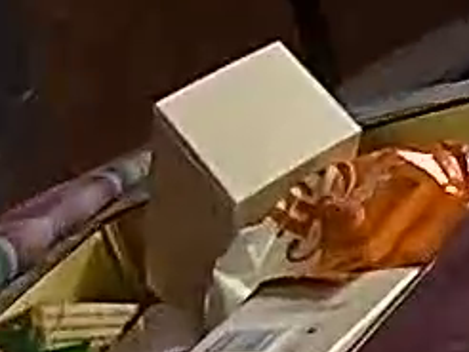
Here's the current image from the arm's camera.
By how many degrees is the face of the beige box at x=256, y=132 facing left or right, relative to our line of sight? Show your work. Normal (right, down, forward): (0.06, -0.67, -0.74)
Result: right by 7°
